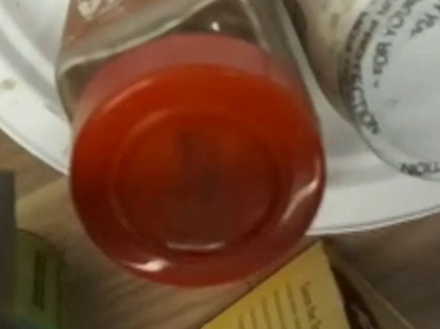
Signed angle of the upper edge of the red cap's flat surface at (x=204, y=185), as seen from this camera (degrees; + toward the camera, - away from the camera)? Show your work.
Normal (right, down, forward): (0.09, 0.44, -0.89)
Result: 28

